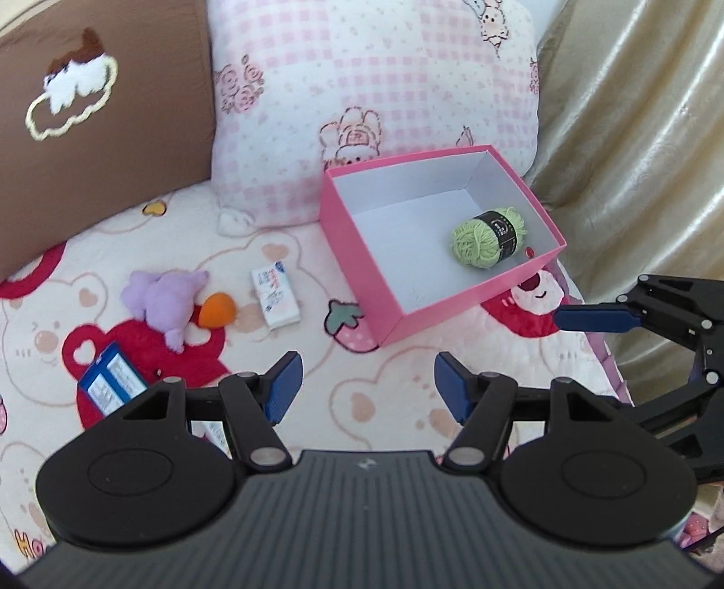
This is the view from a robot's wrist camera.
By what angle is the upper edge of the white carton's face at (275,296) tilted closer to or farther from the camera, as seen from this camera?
Farther from the camera by 21 deg
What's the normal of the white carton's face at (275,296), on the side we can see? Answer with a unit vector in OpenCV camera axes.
[0.20, -0.37, -0.91]
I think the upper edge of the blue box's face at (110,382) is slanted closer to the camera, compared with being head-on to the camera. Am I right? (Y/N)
N
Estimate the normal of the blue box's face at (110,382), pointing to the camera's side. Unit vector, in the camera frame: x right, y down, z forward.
[0.16, -0.49, -0.86]
